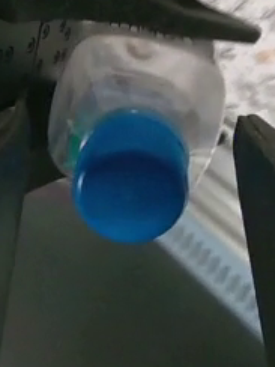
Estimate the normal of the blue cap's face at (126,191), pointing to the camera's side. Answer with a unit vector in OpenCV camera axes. x=-0.07, y=0.46, z=-0.88
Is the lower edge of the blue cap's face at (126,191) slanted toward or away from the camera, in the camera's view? away from the camera
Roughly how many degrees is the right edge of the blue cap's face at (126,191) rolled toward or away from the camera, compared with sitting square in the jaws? 4 deg toward the camera
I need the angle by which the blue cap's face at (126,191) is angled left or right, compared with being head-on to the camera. 6 deg left
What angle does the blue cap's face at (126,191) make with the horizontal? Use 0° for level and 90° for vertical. 43 deg
